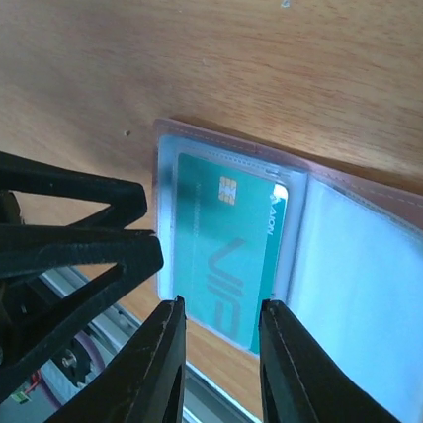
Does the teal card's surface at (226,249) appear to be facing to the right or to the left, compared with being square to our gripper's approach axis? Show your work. Normal (right, down, forward): x=-0.61, y=0.32, z=-0.72
Fingers: x=0.03, y=-0.50, z=0.87
Result: Left.
